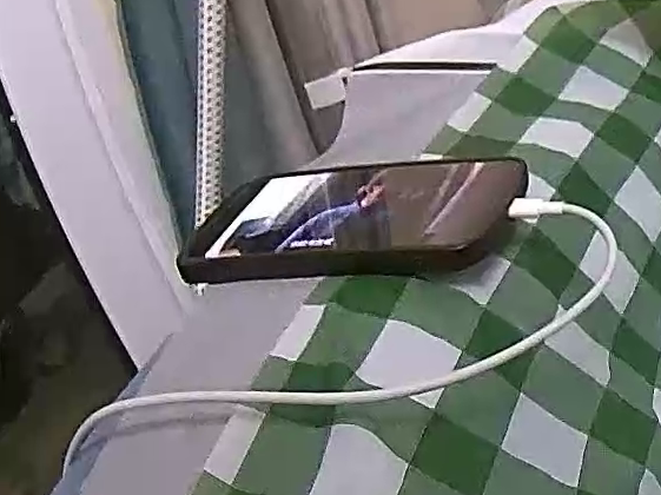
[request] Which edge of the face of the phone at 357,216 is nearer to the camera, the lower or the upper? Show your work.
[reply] Normal (right, down, forward): x=-0.29, y=-0.84, z=-0.47
Result: lower
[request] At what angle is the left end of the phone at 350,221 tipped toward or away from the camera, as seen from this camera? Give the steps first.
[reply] Ends: left 176,244; right 528,208
Axis, right to left (right, down, forward): x=-0.89, y=0.05, z=0.45
Result: 27 degrees away
